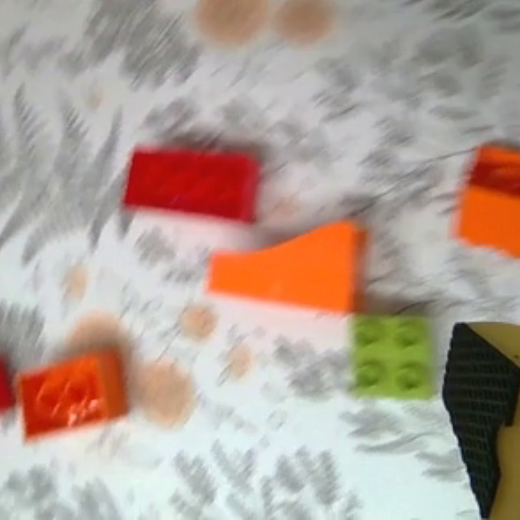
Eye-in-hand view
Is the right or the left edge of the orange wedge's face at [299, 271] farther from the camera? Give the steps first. Normal (right, down, forward): [-0.30, -0.06, -0.95]
Result: The left edge
